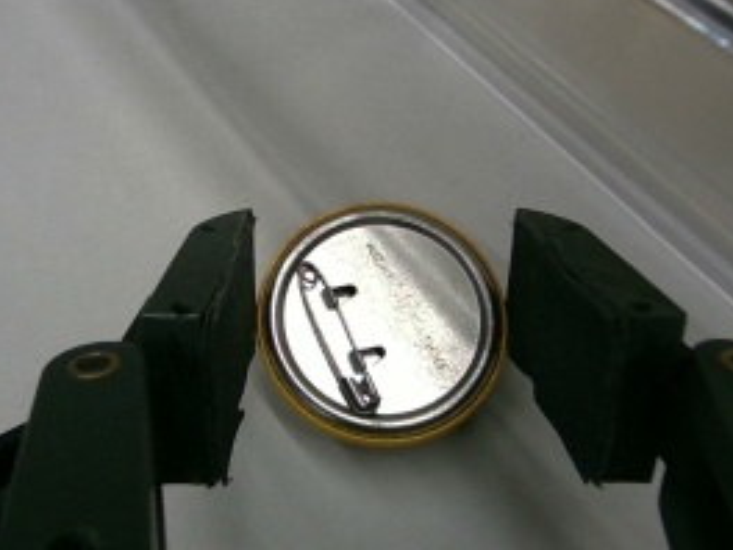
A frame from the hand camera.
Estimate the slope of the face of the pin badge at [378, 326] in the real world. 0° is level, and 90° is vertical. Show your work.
Normal (right, down, forward): [0.05, -0.37, -0.93]
Up: [0.03, -0.37, -0.93]
Result: 1 degree

